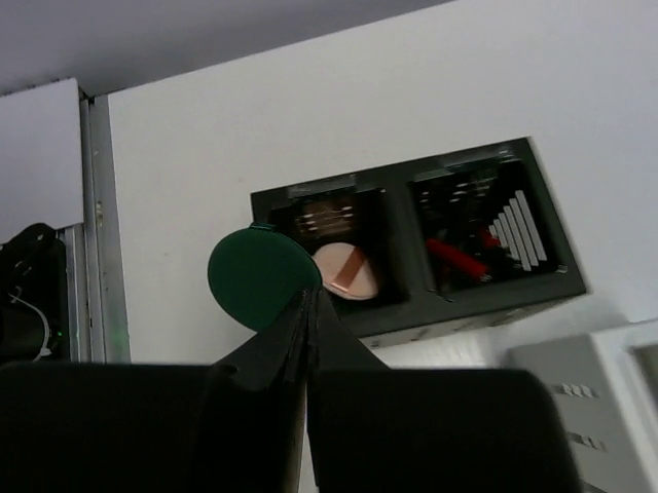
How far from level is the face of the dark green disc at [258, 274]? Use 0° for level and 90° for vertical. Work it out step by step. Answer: Normal (right, down, forward): (-0.31, 0.26, -0.92)
Up: (-0.09, -0.31, -0.95)
Result: 35°.
